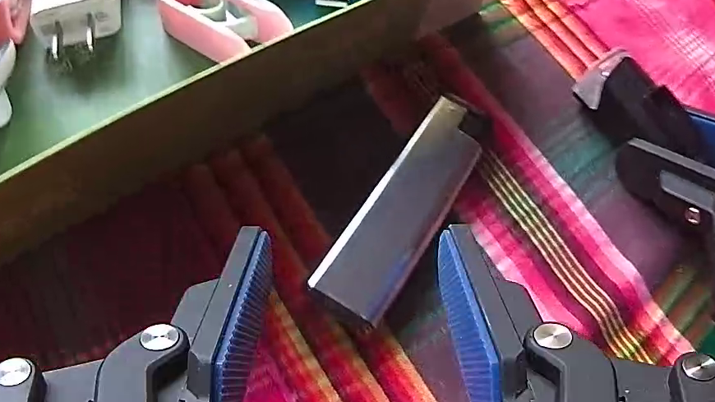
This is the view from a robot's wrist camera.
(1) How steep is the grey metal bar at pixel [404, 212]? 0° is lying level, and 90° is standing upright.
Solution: 0 degrees
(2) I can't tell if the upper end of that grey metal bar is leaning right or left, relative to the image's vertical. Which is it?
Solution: Right
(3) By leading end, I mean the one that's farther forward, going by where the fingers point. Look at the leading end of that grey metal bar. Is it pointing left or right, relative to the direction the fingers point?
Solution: Right
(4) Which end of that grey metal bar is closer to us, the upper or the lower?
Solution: Lower
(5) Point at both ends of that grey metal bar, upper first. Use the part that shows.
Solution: [469, 105] and [335, 316]
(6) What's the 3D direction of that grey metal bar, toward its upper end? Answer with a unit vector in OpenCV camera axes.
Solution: [0.52, -0.75, 0.41]
